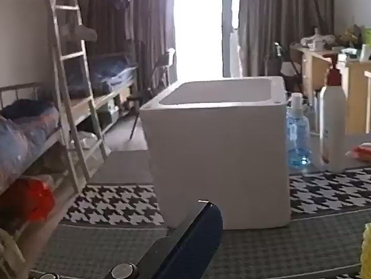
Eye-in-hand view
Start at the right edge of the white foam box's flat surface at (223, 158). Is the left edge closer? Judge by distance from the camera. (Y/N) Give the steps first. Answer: Normal (right, down, forward): x=-0.24, y=0.36, z=-0.90
Result: N
